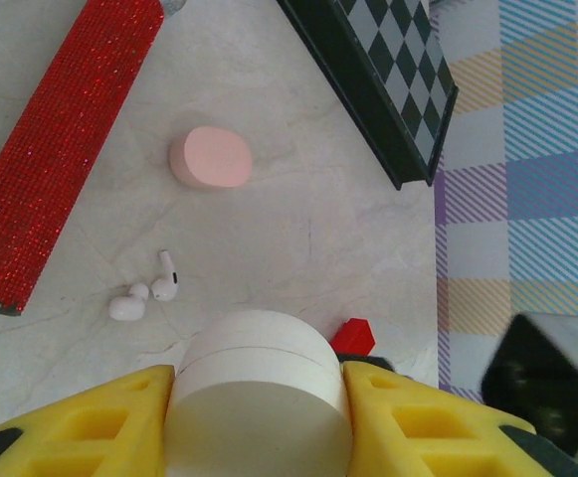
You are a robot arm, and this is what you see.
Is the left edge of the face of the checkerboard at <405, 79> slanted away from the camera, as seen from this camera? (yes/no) No
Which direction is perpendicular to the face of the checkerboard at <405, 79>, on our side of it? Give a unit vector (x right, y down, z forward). [0.75, -0.03, -0.67]
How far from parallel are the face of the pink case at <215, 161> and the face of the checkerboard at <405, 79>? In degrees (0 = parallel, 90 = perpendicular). 1 degree
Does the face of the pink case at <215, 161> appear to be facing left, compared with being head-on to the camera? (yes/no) No
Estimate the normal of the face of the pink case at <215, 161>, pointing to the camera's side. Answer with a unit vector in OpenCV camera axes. [0.75, -0.04, -0.66]
